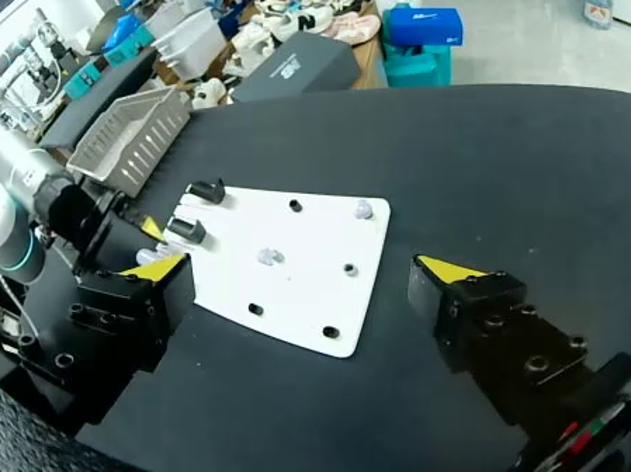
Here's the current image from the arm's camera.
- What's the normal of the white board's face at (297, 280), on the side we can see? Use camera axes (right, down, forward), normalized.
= [-0.35, -0.41, -0.84]
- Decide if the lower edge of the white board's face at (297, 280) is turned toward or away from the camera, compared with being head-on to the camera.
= toward
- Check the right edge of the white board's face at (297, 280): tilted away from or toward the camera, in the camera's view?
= toward
